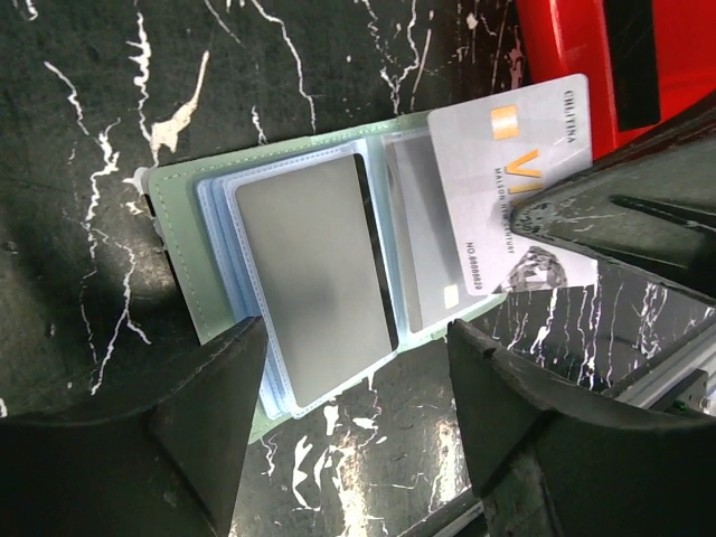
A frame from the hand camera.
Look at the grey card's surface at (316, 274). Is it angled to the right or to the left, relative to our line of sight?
right
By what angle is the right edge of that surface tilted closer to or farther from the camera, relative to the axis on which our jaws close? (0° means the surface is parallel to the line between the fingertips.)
farther by 34°
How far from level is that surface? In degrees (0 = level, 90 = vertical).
2°
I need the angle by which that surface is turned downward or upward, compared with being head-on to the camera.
down by 9°
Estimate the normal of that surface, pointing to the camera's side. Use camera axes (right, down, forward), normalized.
[0.56, 0.13, -0.82]
